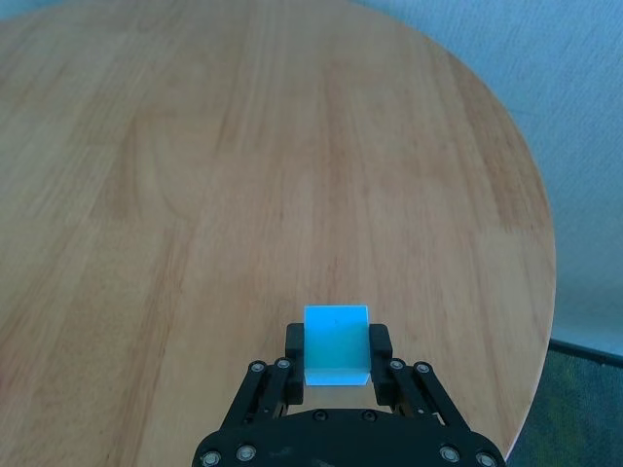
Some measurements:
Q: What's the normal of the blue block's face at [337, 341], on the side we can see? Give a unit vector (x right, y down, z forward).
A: (-0.05, -0.65, -0.76)
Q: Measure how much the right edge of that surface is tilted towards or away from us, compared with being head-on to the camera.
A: 0°
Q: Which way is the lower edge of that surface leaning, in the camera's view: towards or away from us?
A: towards
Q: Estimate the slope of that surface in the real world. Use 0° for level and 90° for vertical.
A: 6°
